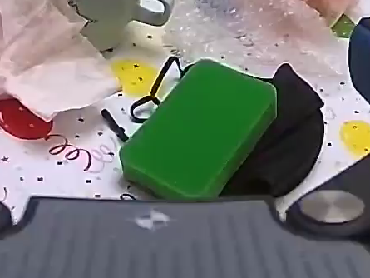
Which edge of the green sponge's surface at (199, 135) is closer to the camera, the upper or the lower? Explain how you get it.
Normal (right, down, forward): (-0.01, -0.51, -0.86)
Result: lower

